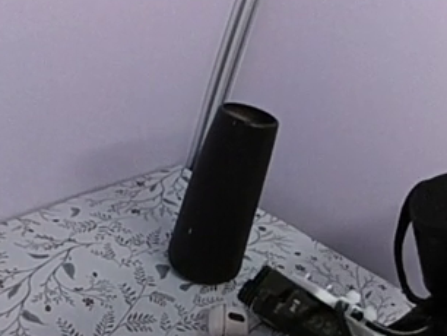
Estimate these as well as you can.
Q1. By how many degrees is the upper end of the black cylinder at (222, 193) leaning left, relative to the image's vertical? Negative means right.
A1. -18

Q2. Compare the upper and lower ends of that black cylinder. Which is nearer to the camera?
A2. upper

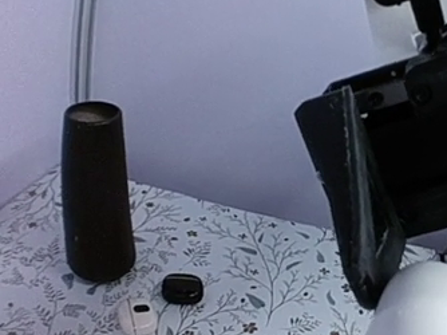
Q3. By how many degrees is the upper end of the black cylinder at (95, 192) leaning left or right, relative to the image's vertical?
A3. left by 4 degrees

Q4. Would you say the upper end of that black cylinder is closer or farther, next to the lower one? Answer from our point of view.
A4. closer

